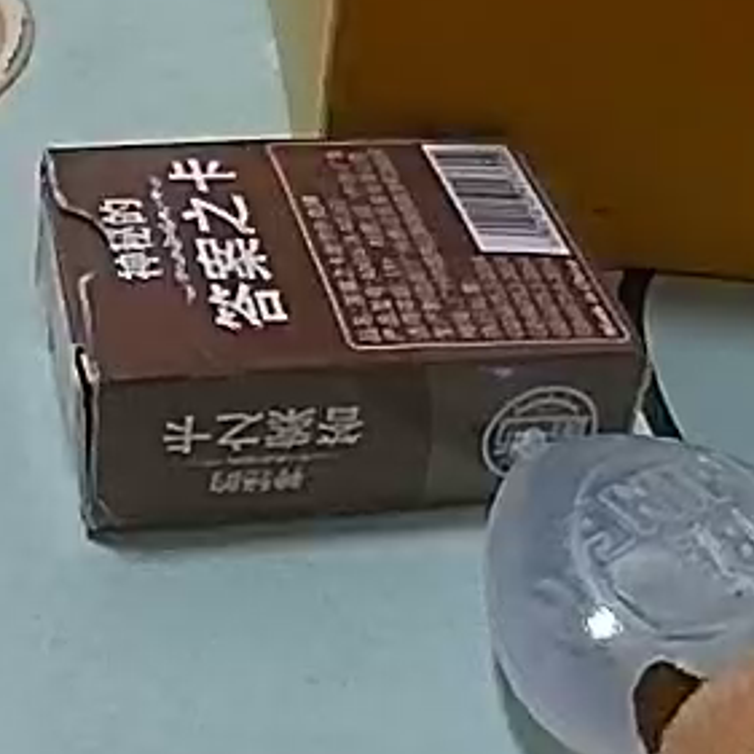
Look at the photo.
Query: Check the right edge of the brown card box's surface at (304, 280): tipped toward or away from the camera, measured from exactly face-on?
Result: Away
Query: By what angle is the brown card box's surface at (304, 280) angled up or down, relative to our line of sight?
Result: Up by 51 deg
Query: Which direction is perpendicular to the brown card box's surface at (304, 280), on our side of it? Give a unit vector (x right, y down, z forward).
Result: [0.16, -0.74, -0.66]
